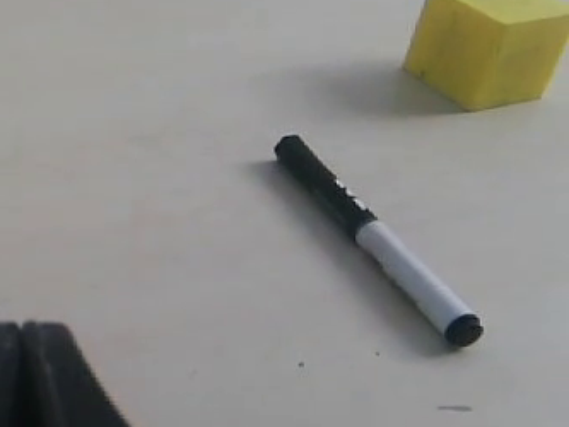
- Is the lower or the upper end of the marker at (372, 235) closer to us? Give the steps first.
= Ends: upper (280, 141); lower (475, 341)
Axis, lower to upper (right, down, forward): x=-0.46, y=-0.56, z=0.69
Result: The lower end
